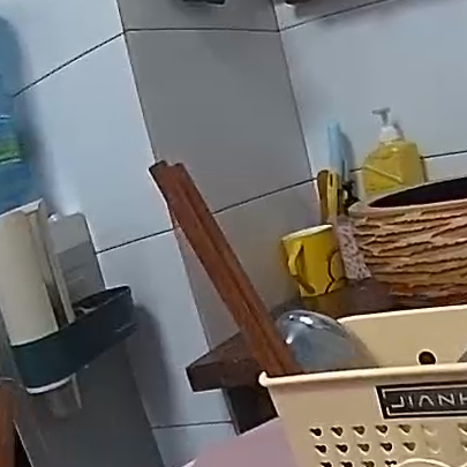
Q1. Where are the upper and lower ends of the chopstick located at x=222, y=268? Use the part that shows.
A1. x=160, y=159 and x=286, y=379

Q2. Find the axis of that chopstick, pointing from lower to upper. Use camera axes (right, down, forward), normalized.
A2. (-0.49, -0.87, 0.04)

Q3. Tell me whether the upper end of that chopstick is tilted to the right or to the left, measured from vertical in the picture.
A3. Left

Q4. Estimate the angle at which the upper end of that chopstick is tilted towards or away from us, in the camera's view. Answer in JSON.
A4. {"direction": "none", "degrees": 0}

